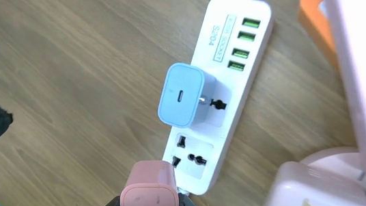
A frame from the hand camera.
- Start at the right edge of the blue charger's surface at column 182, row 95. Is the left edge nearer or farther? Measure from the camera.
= Farther.
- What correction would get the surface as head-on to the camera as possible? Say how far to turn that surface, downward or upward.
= Turn it down by 1°.
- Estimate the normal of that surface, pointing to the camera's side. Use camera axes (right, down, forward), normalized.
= (-0.32, 0.01, -0.95)
